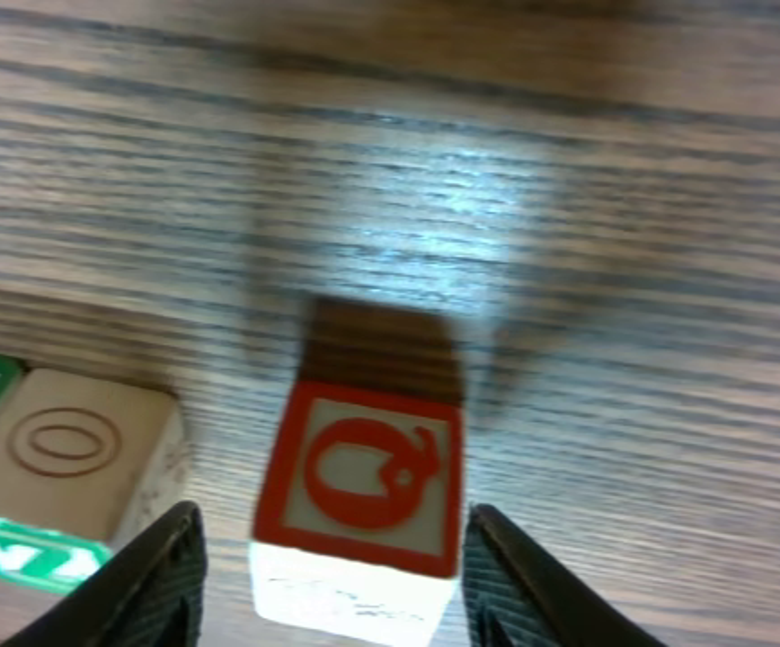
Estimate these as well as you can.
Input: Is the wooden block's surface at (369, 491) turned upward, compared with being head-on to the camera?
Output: Yes
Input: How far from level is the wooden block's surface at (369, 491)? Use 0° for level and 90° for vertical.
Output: 86 deg
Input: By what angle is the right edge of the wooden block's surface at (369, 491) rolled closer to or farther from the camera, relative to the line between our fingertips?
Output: 3 deg farther from the camera
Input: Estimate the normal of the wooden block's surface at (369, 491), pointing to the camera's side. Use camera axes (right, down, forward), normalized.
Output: (0.13, -0.65, -0.75)
